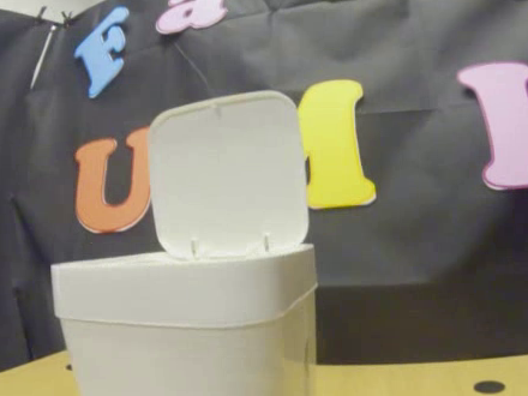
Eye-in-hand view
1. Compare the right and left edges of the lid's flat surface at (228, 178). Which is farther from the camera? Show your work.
Normal (right, down, forward): (-0.34, -0.04, -0.94)
Result: the left edge
